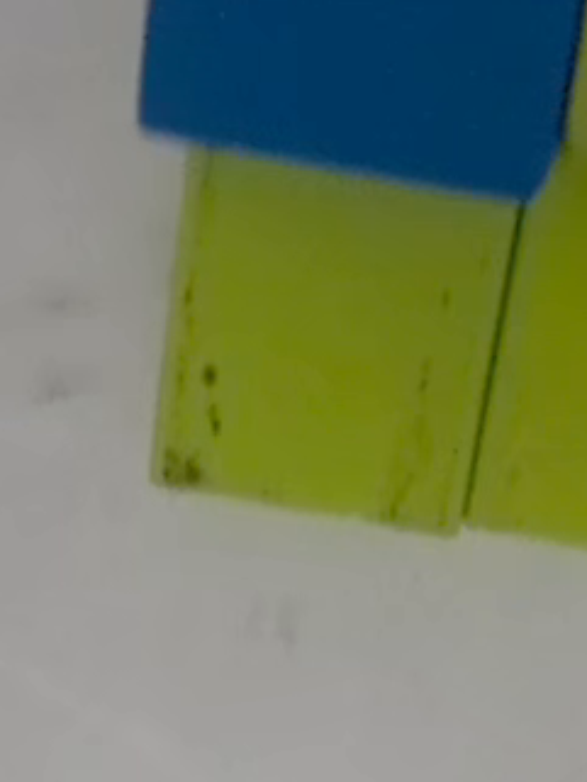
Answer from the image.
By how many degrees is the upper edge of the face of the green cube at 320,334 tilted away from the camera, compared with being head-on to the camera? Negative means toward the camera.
-6
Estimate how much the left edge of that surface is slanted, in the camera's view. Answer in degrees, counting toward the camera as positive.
-3
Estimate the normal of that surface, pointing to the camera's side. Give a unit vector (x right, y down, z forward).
[-0.06, 0.13, -0.99]
